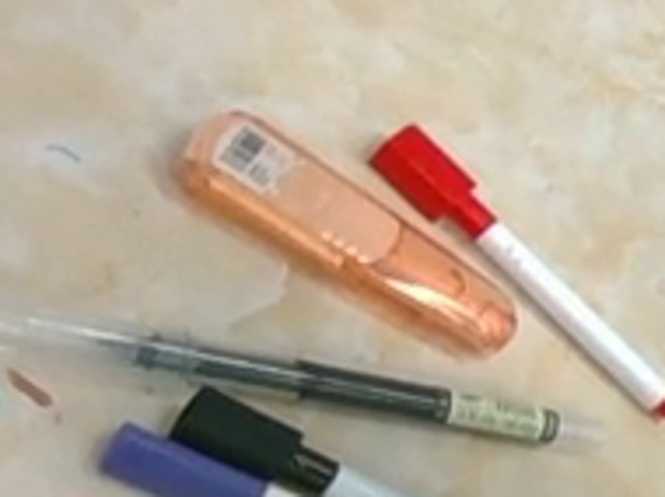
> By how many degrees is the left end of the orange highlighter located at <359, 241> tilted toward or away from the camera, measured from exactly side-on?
toward by 7 deg
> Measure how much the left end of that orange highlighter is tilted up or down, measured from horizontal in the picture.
up by 33 deg
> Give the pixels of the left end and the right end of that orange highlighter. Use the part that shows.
<192, 134> and <511, 338>
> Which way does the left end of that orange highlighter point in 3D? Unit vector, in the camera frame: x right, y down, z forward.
(-0.81, -0.57, -0.11)
